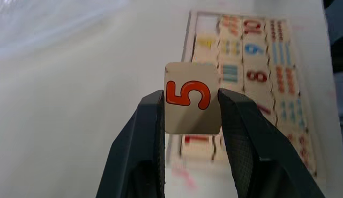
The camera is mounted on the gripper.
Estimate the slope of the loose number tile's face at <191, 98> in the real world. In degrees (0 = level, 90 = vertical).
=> 11 degrees.
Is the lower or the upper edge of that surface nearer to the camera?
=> Lower.
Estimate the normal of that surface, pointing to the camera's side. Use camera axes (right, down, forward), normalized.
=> [-0.03, -0.28, -0.96]
